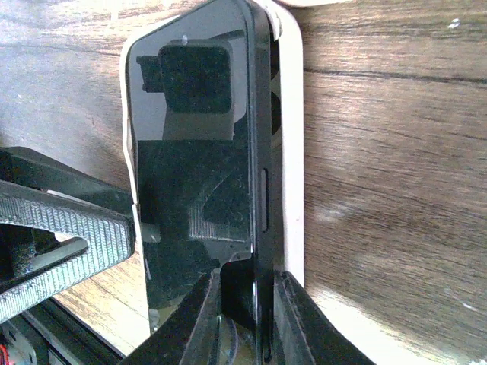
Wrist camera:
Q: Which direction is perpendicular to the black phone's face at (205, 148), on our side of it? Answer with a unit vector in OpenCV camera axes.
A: (-0.63, 0.14, -0.77)
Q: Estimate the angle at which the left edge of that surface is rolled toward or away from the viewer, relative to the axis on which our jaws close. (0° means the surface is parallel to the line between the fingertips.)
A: 38 degrees away
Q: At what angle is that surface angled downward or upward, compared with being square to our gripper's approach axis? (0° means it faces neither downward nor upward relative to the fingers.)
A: 15 degrees up
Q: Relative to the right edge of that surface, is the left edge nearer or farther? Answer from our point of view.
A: Farther
